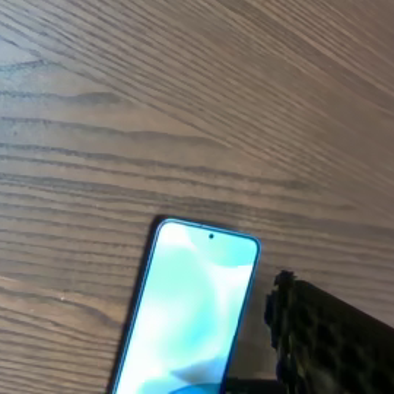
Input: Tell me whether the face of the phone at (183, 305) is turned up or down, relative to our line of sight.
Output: down
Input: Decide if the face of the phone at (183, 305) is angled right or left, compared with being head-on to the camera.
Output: right
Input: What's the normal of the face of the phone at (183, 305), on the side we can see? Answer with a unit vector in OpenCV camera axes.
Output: [0.65, 0.24, -0.72]
